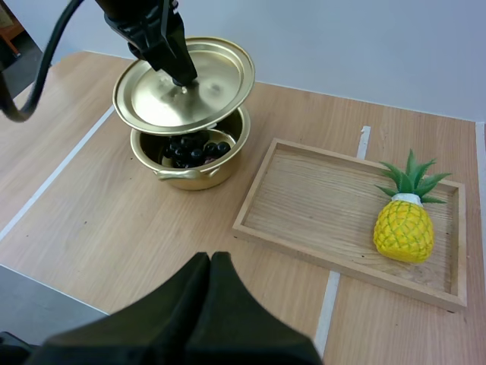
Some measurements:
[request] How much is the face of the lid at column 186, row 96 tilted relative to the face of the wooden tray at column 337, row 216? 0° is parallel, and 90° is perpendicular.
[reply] 5°.
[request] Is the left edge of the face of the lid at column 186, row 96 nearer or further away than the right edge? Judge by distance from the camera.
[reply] Further away.
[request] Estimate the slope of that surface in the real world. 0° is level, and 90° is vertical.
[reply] 5°.
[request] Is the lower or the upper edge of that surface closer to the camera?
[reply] Lower.
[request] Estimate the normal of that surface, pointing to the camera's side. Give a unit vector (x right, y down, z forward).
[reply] [-0.11, -0.49, -0.86]
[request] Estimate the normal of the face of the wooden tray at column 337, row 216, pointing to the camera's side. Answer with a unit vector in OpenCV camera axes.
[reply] [-0.09, -0.56, -0.82]
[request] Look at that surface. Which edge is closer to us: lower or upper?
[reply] Lower.
